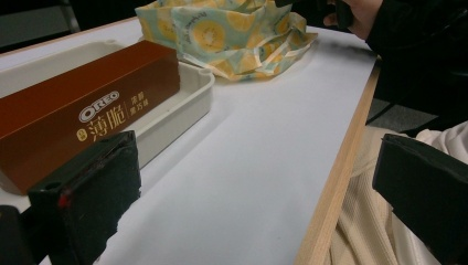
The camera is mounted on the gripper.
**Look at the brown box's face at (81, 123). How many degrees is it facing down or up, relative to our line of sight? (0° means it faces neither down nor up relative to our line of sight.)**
Down by 23 degrees.

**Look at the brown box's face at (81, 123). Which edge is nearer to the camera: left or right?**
The left edge.

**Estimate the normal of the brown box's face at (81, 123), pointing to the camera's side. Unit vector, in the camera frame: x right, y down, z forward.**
(0.87, 0.35, -0.36)

